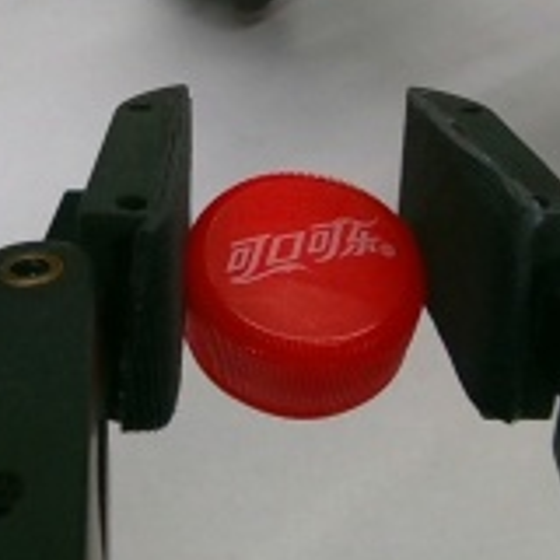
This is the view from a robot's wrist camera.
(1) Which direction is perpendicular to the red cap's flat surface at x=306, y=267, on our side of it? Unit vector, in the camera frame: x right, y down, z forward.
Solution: [0.10, -0.54, -0.83]
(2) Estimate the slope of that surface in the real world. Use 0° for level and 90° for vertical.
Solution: 11 degrees
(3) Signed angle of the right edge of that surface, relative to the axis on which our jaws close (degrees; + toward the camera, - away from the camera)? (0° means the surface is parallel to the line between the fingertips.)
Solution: -4
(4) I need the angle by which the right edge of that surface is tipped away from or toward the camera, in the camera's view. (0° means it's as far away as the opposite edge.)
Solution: away by 9 degrees
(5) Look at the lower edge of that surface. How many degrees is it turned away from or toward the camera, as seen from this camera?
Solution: toward by 34 degrees
